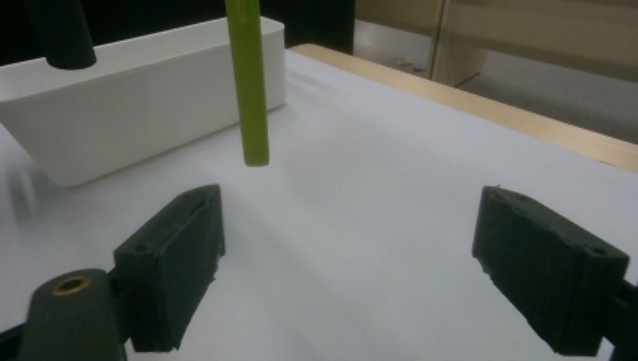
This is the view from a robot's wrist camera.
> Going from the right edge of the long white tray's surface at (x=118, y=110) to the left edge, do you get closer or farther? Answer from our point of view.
Closer.
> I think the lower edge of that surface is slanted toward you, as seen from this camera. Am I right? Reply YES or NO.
NO
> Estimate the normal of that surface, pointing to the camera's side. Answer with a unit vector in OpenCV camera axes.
x=0.61, y=0.50, z=-0.61
